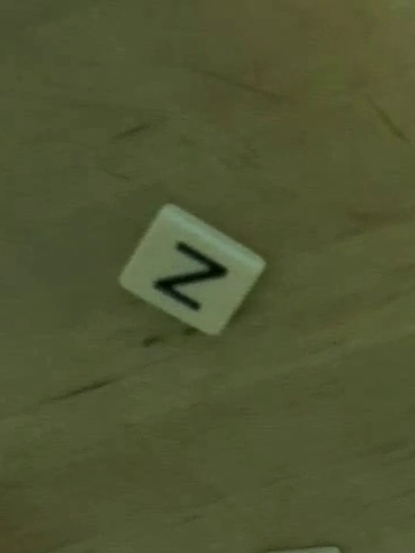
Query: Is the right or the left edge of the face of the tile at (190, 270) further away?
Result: Left
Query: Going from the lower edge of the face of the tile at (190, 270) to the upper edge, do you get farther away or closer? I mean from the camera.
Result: Closer
